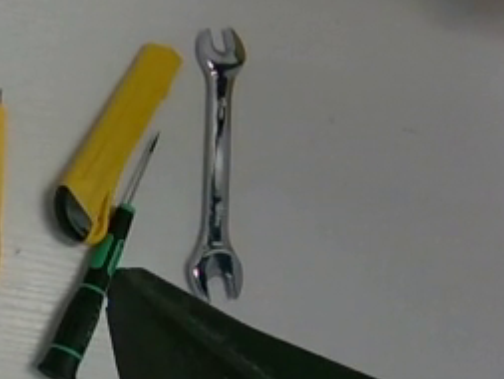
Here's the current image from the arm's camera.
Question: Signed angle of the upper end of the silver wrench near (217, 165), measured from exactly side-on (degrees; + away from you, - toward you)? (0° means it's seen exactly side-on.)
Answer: 17

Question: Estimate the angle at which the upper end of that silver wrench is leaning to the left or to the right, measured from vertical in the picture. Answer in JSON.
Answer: {"direction": "right", "degrees": 2}

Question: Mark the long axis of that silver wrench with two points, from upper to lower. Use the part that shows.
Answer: (222, 29) and (211, 300)

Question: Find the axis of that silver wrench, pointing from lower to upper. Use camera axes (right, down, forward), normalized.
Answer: (0.03, -0.97, 0.25)

